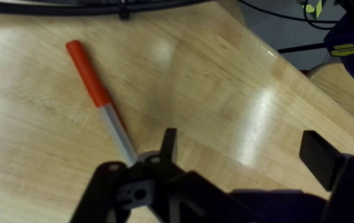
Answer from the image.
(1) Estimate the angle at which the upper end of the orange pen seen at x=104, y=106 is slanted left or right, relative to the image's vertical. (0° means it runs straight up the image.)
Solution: 27 degrees left.
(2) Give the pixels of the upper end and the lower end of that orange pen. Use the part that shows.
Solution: x=71, y=41 and x=134, y=164
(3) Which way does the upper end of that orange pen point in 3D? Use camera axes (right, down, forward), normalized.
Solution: [-0.36, -0.89, -0.26]
